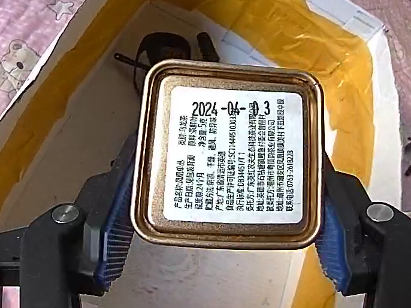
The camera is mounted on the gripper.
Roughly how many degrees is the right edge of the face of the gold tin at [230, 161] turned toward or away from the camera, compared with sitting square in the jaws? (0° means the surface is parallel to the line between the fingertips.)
Away by 5 degrees.

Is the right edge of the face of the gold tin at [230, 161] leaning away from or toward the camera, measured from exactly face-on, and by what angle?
Away by 8 degrees.

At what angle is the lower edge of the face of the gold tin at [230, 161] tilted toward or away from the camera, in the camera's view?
Toward by 6 degrees.

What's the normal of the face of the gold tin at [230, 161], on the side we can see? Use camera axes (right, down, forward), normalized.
[0.07, -0.12, -0.99]

